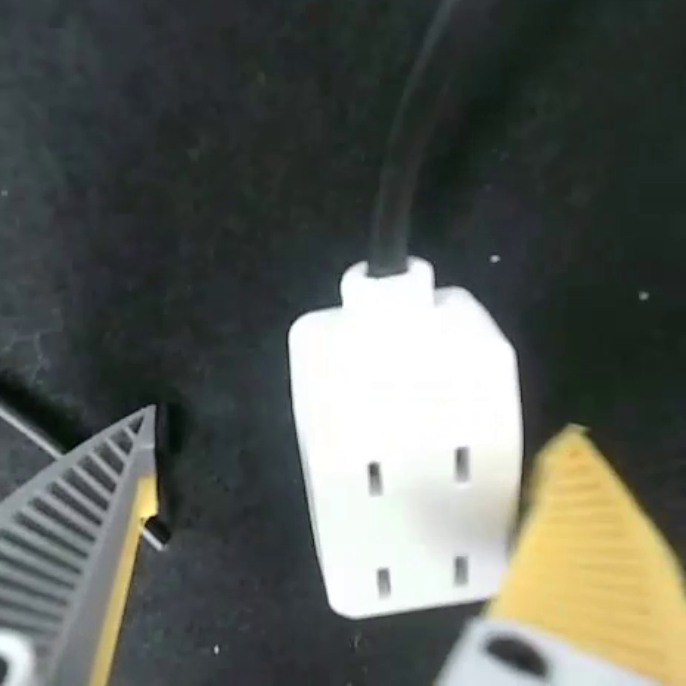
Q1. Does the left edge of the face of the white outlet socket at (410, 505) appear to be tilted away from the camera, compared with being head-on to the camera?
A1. no

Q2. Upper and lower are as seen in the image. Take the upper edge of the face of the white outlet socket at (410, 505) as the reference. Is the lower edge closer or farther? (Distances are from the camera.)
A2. farther

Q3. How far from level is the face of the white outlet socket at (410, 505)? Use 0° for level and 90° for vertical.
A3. 4 degrees

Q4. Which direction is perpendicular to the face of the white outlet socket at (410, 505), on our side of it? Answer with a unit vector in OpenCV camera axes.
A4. [0.18, 0.48, -0.86]

